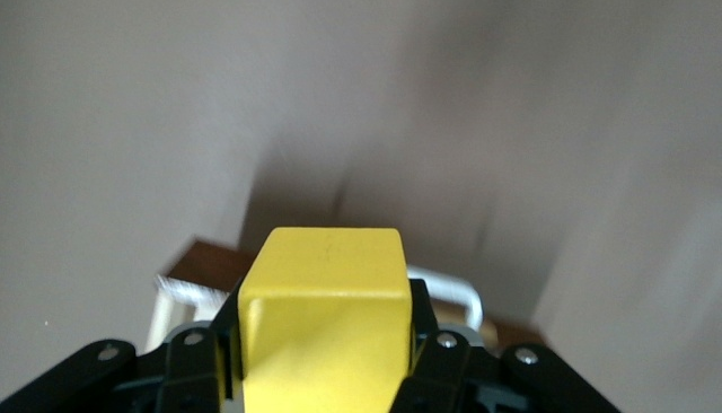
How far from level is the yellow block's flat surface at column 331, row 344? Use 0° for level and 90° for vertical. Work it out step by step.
Normal (right, down, forward): [0.00, 0.33, -0.95]
Up: [0.00, 0.36, -0.93]
Result: 2°

